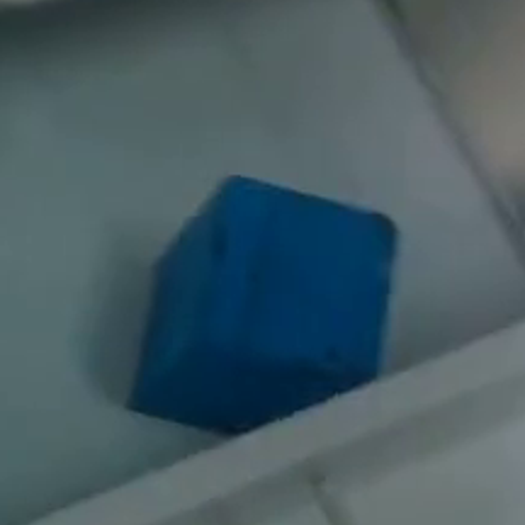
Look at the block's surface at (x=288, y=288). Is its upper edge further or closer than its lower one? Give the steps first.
Normal (right, down, forward): [0.32, -0.44, -0.84]
Result: further

